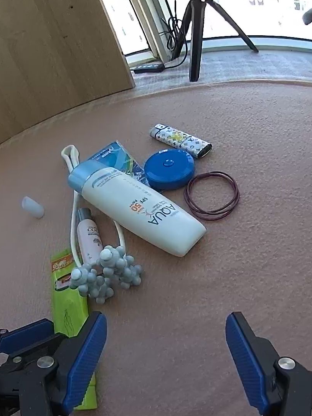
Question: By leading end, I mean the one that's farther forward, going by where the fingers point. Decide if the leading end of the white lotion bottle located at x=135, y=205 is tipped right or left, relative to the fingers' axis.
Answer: left

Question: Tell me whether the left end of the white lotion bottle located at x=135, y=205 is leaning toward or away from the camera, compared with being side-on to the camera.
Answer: away

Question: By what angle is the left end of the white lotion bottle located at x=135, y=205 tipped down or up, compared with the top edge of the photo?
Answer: 34° up

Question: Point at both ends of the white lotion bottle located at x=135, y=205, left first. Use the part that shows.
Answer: x=75, y=165 and x=196, y=246

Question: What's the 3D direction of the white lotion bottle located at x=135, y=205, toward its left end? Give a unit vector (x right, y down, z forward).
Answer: [-0.75, -0.50, 0.43]

